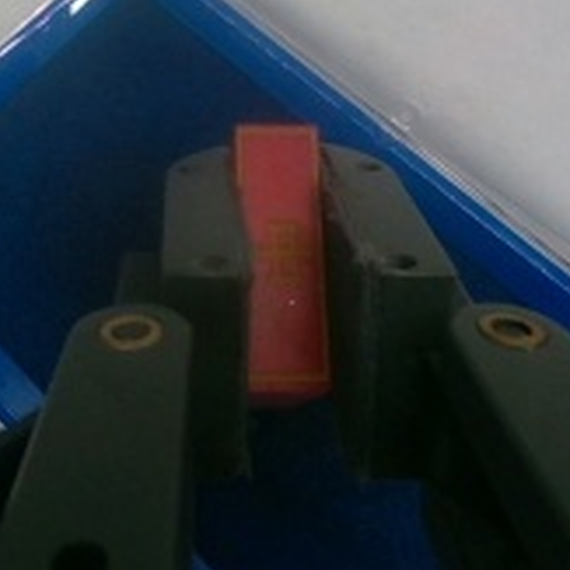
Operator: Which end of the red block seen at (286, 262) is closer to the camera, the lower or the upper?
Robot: Lower.
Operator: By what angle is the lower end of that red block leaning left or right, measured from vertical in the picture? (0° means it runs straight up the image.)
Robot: 3 degrees right.
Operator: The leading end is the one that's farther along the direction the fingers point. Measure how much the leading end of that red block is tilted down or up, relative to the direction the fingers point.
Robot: 46 degrees up.
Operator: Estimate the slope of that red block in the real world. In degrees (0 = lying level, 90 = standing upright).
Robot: 7 degrees.
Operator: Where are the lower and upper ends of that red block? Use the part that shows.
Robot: (293, 403) and (280, 125)
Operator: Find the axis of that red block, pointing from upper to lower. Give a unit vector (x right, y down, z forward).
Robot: (0.03, 0.95, -0.30)
